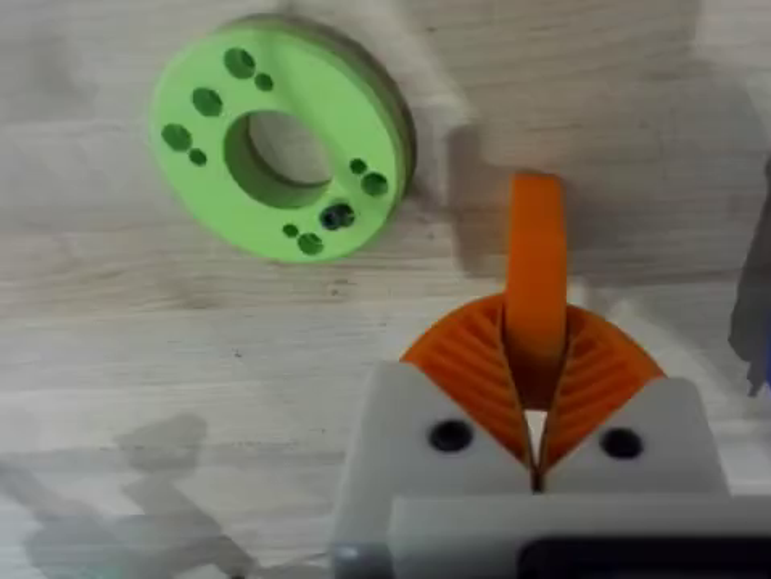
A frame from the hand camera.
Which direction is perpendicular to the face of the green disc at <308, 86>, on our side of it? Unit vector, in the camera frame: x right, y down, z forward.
x=-0.19, y=0.57, z=-0.80

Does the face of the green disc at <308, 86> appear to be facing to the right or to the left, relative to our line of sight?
to the left

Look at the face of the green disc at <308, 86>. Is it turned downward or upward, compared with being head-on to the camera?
downward

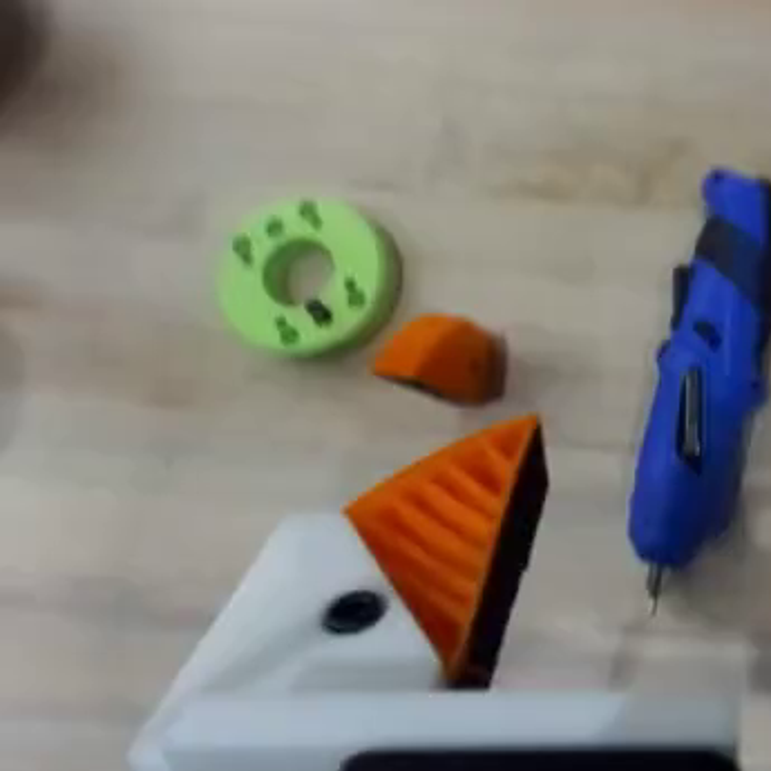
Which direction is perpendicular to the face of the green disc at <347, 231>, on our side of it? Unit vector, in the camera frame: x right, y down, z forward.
x=-0.39, y=-0.18, z=-0.90

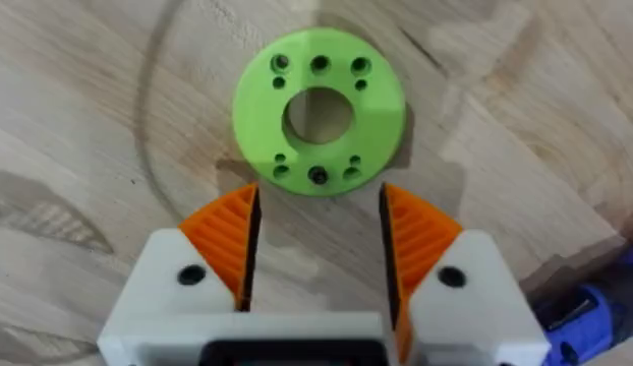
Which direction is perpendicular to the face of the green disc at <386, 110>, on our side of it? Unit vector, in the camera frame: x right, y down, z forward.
x=0.01, y=0.46, z=-0.89

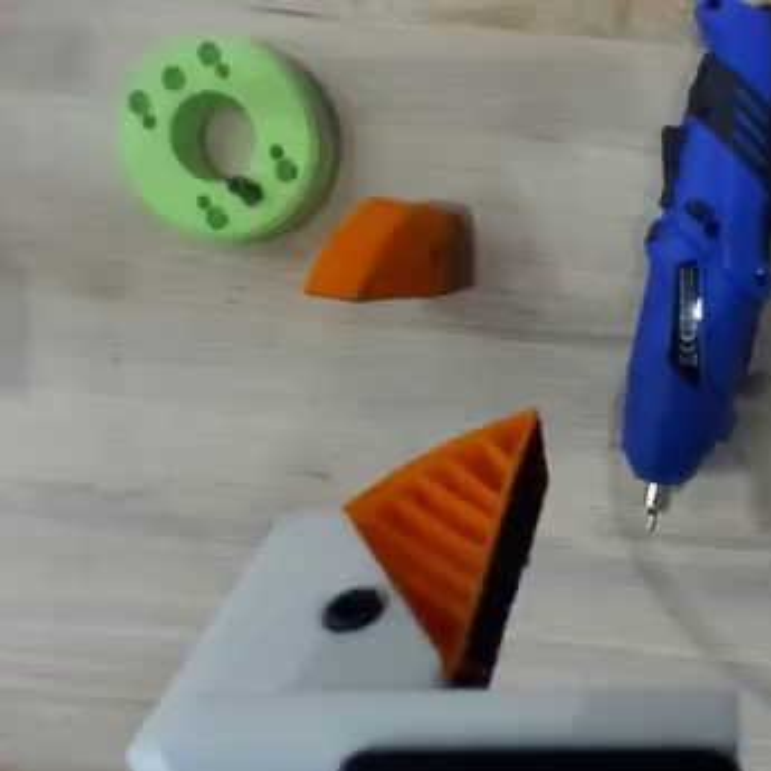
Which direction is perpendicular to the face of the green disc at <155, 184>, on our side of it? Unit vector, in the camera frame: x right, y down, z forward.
x=-0.42, y=0.13, z=-0.90

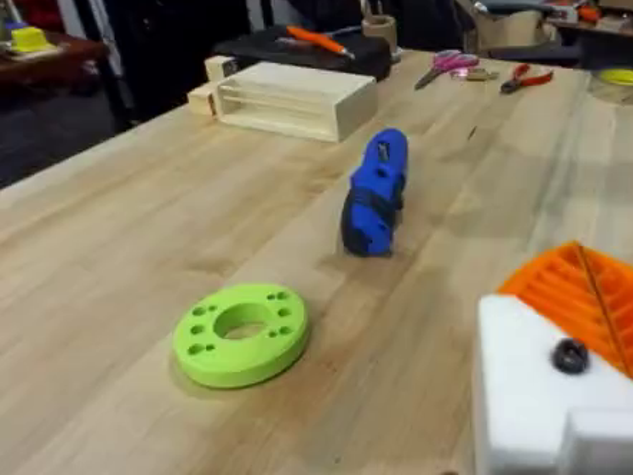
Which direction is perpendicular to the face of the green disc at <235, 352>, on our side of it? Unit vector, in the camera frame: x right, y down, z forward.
x=-0.12, y=-0.82, z=-0.56

